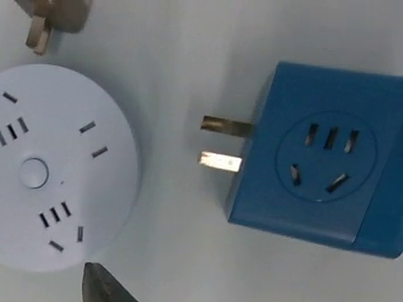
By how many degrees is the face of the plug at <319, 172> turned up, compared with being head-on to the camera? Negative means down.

7

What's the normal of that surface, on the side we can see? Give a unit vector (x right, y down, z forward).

[-0.08, -0.18, -0.98]

